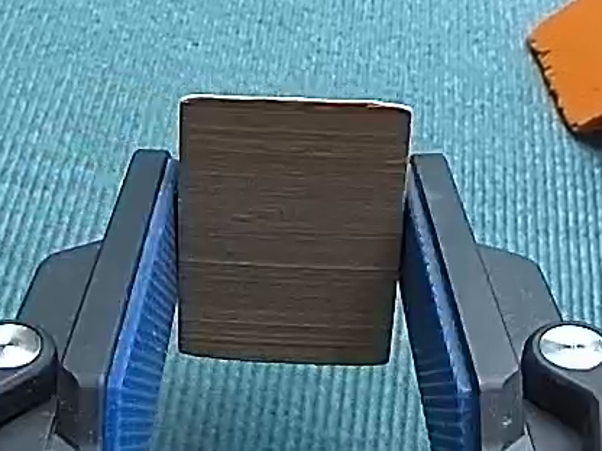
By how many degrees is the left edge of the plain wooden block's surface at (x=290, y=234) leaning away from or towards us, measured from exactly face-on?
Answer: 1° towards.
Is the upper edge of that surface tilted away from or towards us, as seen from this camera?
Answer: Towards.
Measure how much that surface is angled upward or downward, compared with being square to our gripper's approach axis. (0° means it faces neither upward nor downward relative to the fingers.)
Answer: 7° up.
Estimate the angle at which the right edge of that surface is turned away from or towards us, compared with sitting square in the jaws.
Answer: 0°.
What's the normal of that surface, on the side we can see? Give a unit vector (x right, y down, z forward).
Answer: [0.02, 0.44, -0.90]
